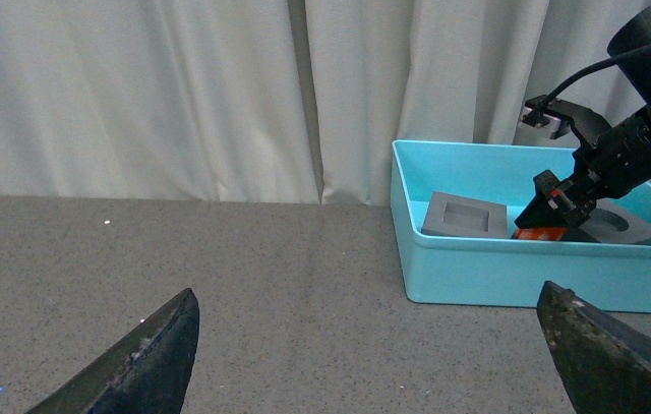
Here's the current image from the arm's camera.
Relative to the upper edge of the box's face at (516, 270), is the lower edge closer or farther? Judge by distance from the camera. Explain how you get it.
Normal (right, down, forward): [-0.06, 0.62, -0.78]
Result: Farther.
